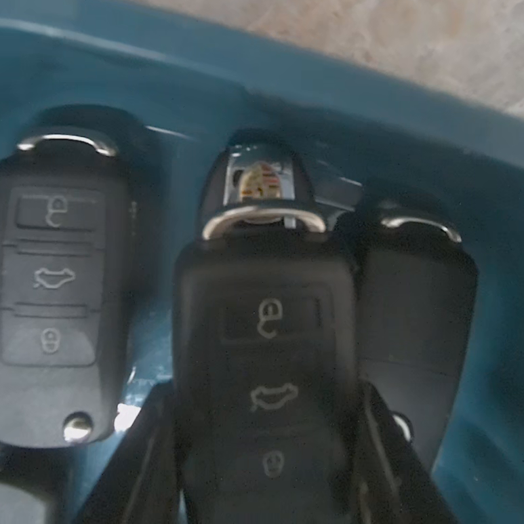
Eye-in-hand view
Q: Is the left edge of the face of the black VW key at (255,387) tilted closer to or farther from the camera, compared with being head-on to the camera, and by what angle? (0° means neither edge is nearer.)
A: 5 degrees closer.
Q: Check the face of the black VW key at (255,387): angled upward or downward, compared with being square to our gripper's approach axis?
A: Up.
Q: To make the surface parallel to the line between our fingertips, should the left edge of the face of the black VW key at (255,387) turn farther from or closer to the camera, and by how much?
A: Turn it 6 degrees farther from the camera.
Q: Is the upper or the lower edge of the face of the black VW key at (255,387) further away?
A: Lower.
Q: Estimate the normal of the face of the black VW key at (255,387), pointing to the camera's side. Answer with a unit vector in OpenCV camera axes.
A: [0.10, 0.19, -0.98]
